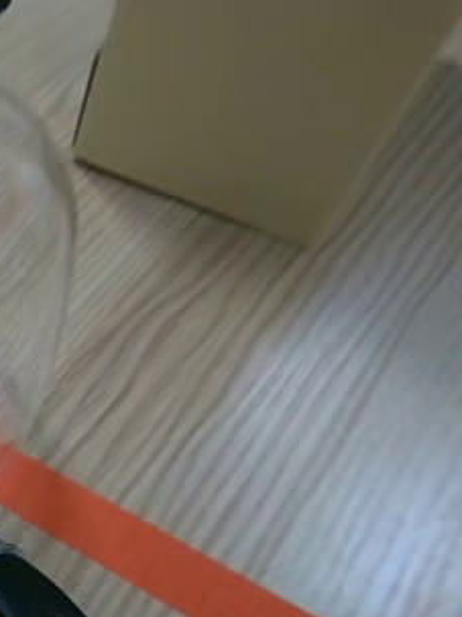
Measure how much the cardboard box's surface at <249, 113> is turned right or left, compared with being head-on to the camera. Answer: left by 18°
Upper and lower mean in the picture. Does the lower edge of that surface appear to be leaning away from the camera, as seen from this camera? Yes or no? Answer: yes
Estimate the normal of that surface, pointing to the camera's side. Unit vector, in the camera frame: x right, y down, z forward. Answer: [-0.30, 0.50, -0.81]
